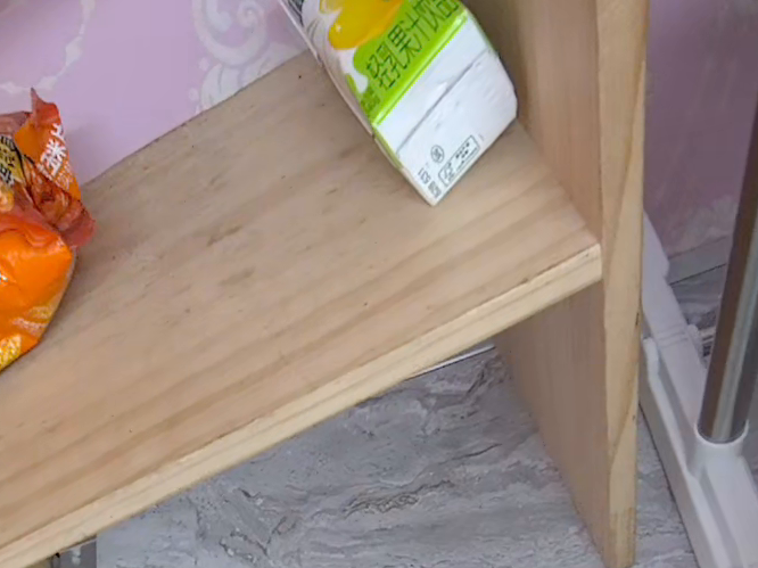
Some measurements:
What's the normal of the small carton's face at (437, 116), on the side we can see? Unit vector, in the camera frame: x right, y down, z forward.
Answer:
(0.34, 0.53, -0.78)
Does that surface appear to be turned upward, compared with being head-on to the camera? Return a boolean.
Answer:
False
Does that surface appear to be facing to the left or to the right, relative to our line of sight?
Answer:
Right.
